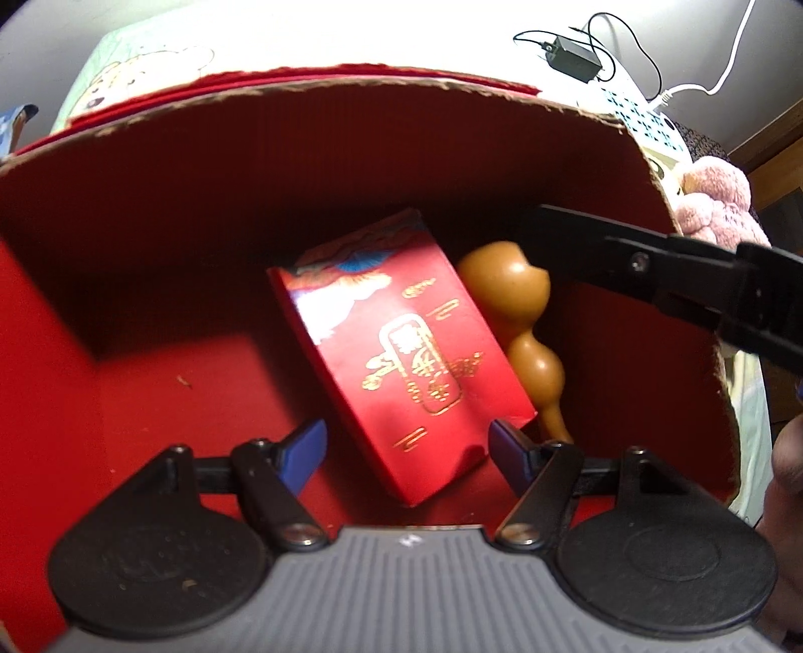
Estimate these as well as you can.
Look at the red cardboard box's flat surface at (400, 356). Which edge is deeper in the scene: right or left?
the right edge
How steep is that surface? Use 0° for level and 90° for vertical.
0 deg
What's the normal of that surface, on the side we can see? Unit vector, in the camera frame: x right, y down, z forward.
(0.23, -0.27, -0.94)
